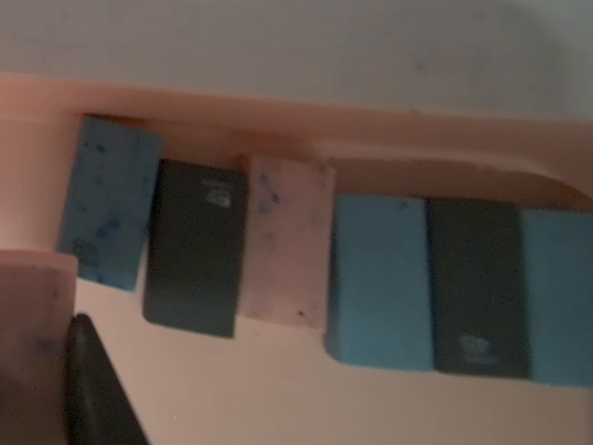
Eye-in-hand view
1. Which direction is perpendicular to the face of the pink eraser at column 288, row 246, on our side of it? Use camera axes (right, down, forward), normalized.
x=0.45, y=0.13, z=-0.88
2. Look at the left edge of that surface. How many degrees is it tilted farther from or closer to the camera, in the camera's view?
Closer by 26 deg.
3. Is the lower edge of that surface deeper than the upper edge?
Yes.
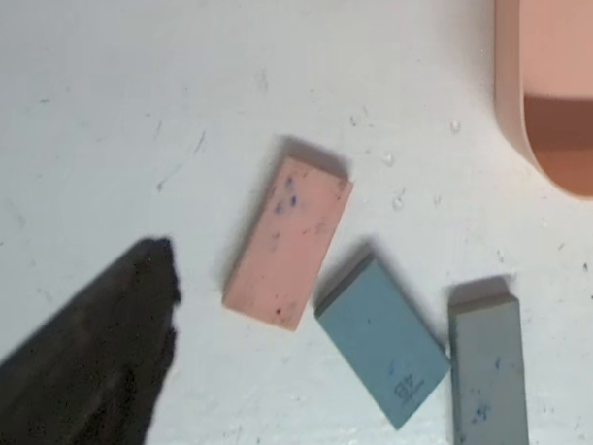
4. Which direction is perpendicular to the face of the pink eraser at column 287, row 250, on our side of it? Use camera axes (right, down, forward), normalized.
x=0.11, y=0.19, z=-0.98
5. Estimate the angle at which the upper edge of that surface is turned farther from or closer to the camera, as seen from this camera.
Closer by 13 deg.
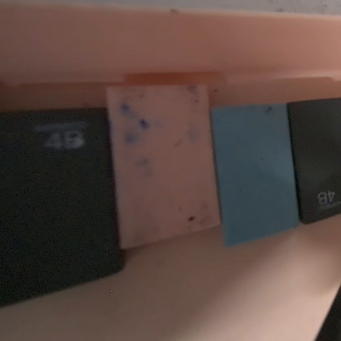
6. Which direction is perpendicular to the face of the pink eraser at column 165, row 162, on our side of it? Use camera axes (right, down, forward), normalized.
x=-0.11, y=0.06, z=-0.99
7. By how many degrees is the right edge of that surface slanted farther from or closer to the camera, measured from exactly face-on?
Closer by 7 deg.
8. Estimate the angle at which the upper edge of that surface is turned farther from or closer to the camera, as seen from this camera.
Closer by 2 deg.
